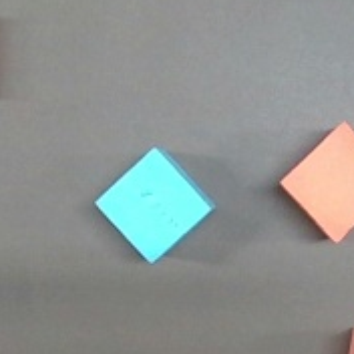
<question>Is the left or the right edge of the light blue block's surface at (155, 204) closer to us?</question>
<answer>the right edge</answer>
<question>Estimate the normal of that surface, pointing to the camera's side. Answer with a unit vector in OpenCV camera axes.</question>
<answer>x=-0.15, y=-0.01, z=-0.99</answer>
